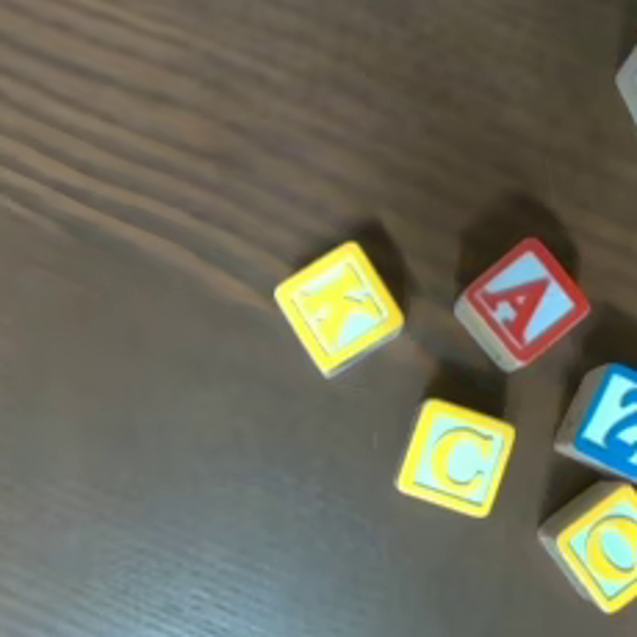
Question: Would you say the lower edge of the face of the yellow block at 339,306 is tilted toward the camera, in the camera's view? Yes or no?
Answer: Yes.

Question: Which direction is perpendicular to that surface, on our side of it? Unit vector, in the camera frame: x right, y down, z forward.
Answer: (-0.03, -0.13, -0.99)

